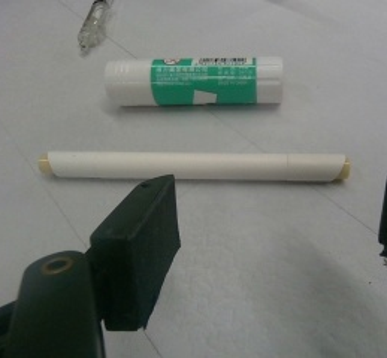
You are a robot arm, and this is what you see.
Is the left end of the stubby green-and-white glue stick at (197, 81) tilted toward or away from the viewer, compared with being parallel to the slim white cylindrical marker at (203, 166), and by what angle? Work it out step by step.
Ends: left (105, 85); right (283, 78)
Axis, right to left (right, down, forward): [-0.98, 0.03, 0.21]
Other ends: left (39, 164); right (349, 168)
Other axis, right to left: [-0.98, -0.01, 0.21]
Result: toward by 1°

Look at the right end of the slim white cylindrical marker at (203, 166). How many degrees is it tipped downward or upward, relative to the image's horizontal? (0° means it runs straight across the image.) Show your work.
Ends: right (349, 168); left (39, 164)
Result: down by 1°

